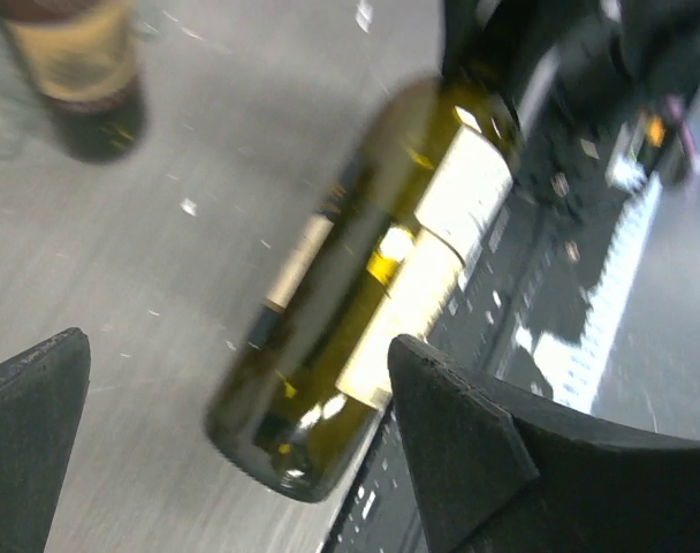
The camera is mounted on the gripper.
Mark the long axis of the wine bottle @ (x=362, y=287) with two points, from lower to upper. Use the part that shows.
(x=252, y=477) and (x=480, y=81)
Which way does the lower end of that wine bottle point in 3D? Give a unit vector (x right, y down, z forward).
(-0.49, 0.87, -0.11)
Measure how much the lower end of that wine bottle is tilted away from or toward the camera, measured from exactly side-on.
Toward by 7°.
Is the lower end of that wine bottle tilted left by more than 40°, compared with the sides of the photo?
No.
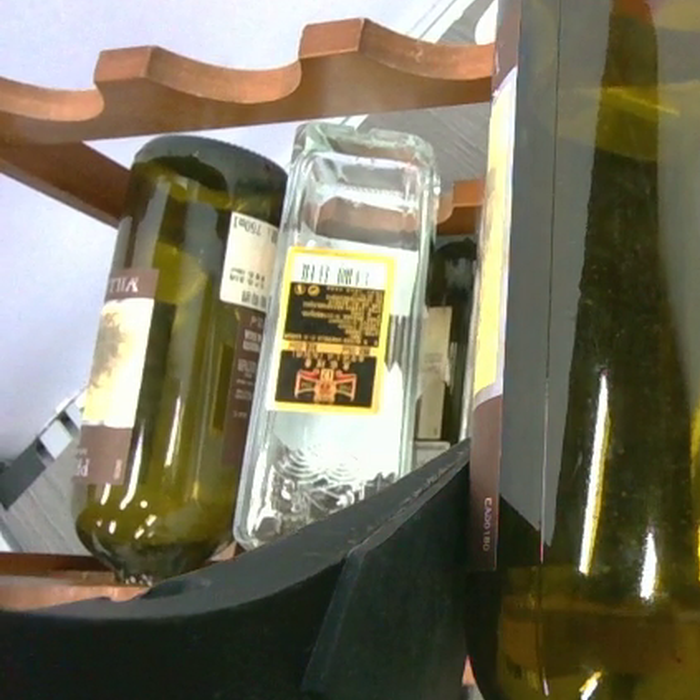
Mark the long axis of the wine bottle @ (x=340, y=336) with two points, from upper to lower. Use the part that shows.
(x=372, y=123) and (x=309, y=551)
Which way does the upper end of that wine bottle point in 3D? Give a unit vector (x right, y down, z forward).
(0.13, -0.97, 0.19)
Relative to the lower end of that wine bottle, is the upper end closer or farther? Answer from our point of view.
Farther.
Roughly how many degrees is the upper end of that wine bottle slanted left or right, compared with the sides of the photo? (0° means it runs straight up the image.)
Right by 8°.
